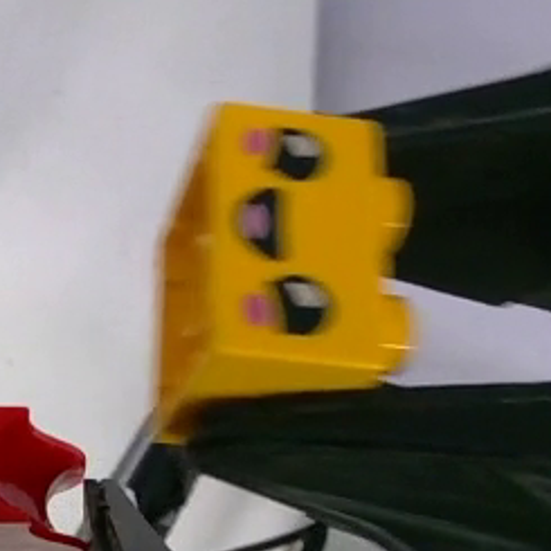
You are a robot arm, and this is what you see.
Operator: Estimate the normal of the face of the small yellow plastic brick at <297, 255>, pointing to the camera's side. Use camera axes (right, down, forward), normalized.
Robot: x=0.31, y=-0.45, z=-0.84
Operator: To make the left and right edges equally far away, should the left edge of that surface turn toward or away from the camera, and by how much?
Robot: turn it 22° away from the camera
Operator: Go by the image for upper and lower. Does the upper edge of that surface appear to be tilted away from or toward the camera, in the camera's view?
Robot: away from the camera
